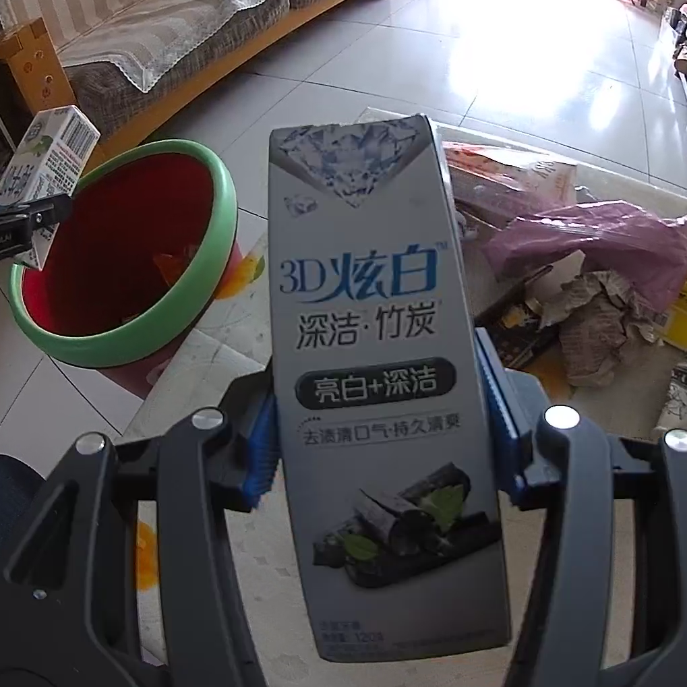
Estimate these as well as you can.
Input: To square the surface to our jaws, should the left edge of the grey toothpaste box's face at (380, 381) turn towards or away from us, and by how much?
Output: Turn it towards us by 1°
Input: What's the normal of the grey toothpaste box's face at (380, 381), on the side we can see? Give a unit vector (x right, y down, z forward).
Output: x=-0.11, y=-0.18, z=-0.98
